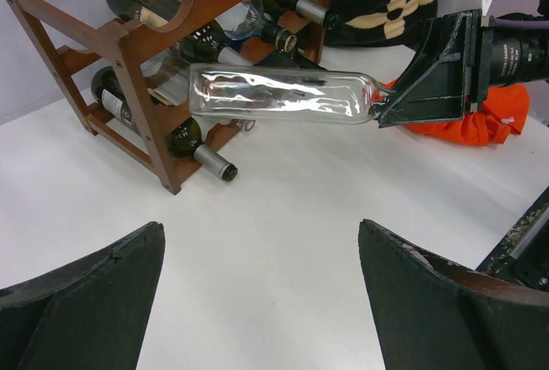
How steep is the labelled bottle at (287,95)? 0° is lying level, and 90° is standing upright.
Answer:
3 deg
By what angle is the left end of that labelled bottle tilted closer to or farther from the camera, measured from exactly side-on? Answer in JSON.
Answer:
{"direction": "closer", "degrees": 6}
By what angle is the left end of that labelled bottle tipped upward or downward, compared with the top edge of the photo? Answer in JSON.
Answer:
{"direction": "up", "degrees": 3}
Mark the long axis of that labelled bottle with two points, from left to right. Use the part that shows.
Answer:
(188,89) and (387,101)
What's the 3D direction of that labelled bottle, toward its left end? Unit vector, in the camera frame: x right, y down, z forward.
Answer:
[-1.00, -0.04, -0.07]
